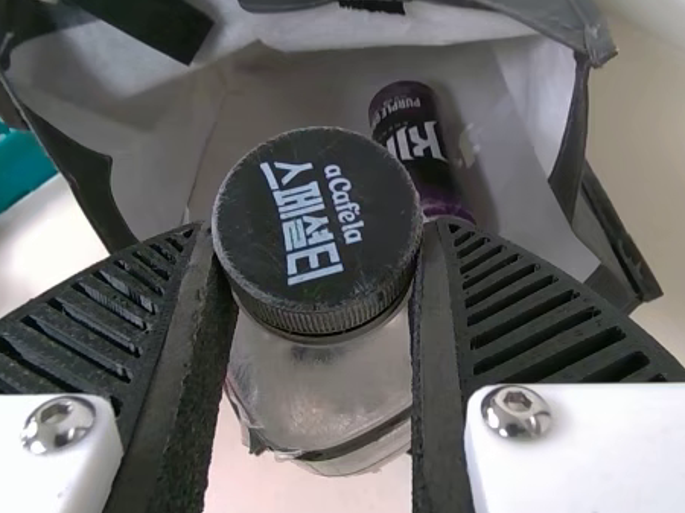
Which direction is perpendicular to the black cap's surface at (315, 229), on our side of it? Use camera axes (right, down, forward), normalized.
(-0.06, -0.43, -0.90)

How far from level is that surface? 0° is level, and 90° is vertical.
15 deg.

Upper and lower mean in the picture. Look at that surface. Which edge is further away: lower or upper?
The upper edge.

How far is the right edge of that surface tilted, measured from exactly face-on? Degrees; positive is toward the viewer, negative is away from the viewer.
6

